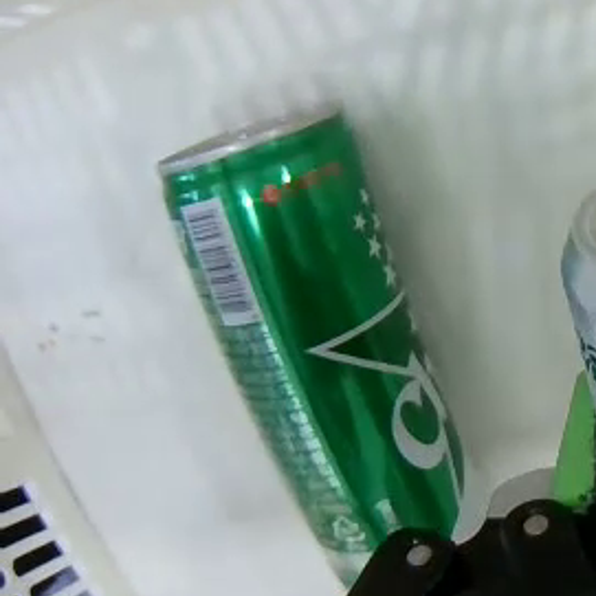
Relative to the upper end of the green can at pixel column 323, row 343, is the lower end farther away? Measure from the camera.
Yes.
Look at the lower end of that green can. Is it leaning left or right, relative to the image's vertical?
Right.
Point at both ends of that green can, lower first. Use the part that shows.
column 415, row 554 and column 251, row 125
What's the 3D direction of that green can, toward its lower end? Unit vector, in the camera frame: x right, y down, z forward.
x=0.33, y=0.91, z=0.24
